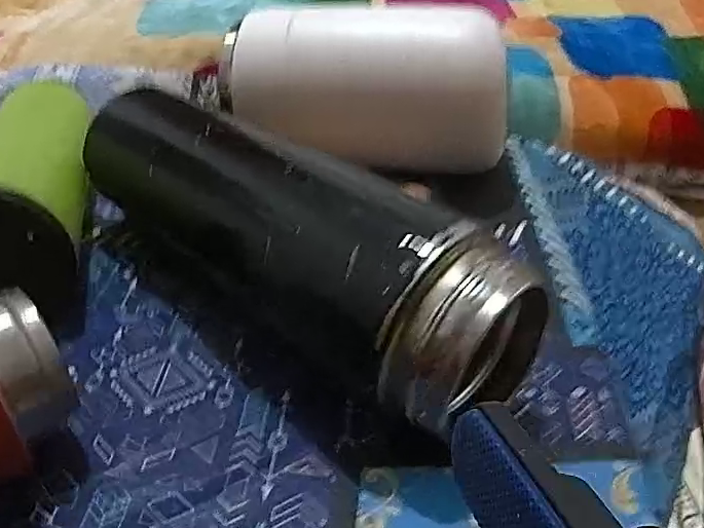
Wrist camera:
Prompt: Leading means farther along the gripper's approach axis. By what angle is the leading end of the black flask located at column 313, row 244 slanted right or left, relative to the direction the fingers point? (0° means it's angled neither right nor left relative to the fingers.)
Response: left by 33°

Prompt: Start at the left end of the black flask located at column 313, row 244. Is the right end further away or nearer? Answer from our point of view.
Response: nearer

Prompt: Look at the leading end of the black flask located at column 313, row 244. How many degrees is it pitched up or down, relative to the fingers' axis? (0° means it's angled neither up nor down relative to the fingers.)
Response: up by 12°

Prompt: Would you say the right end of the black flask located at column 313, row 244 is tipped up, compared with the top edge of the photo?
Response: no

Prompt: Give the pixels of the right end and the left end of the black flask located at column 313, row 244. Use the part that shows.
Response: column 526, row 375 and column 95, row 118

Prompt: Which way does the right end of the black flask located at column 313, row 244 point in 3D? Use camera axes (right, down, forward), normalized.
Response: x=0.71, y=0.42, z=-0.57

